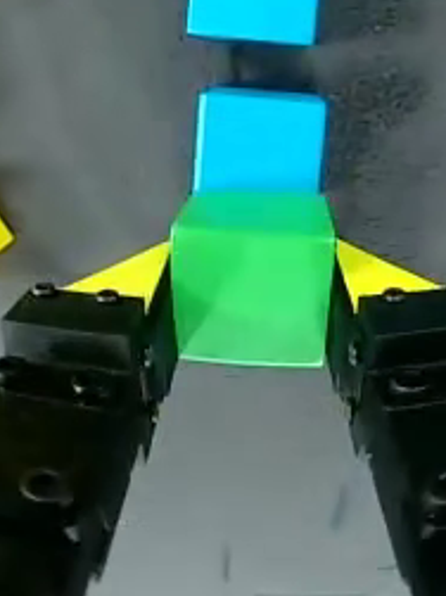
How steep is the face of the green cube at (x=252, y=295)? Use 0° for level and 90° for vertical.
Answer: 4 degrees
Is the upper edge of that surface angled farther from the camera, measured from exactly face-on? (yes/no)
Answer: No
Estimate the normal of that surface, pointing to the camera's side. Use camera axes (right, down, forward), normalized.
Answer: (-0.08, 0.44, -0.89)
